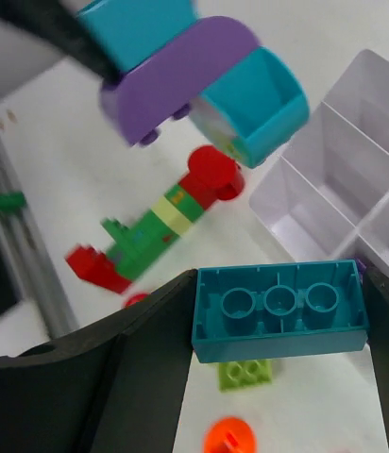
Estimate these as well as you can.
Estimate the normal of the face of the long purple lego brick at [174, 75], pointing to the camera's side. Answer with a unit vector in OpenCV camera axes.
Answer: [0.36, 0.42, -0.83]
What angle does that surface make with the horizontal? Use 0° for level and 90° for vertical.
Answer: 68°
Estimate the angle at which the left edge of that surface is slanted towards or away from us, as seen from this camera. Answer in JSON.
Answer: {"direction": "towards", "degrees": 18}
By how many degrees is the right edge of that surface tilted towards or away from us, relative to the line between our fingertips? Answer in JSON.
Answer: {"direction": "away", "degrees": 35}
